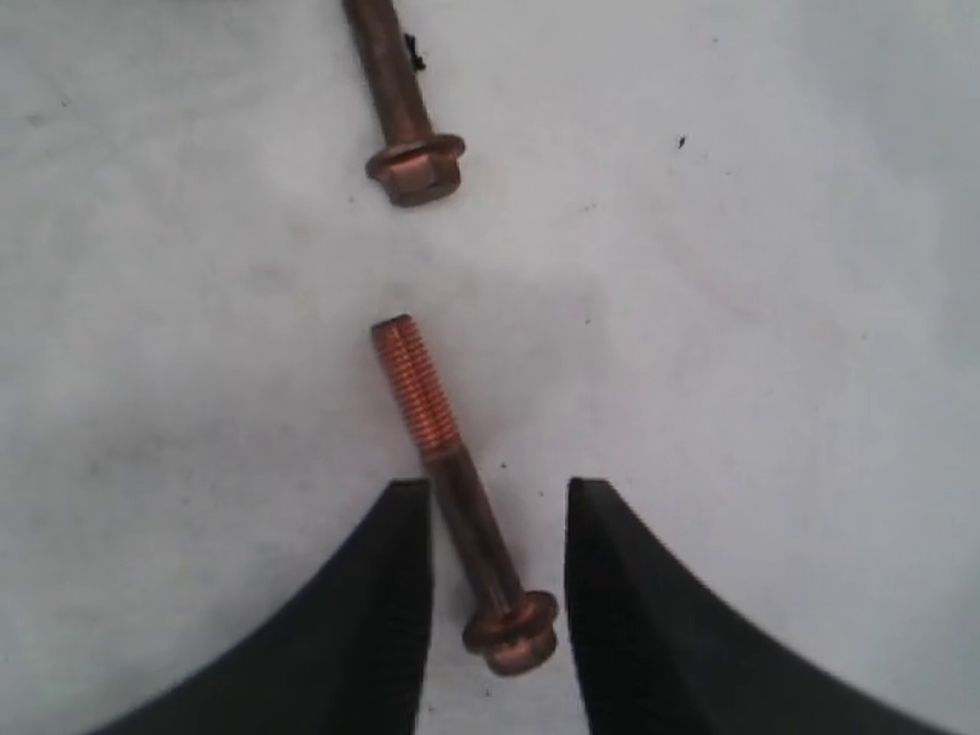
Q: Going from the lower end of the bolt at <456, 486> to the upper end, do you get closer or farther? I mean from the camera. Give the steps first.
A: Ends: upper <389, 319>; lower <528, 669>
Axis, lower to upper (right, down, forward): [-0.37, -0.93, -0.08]
Result: closer
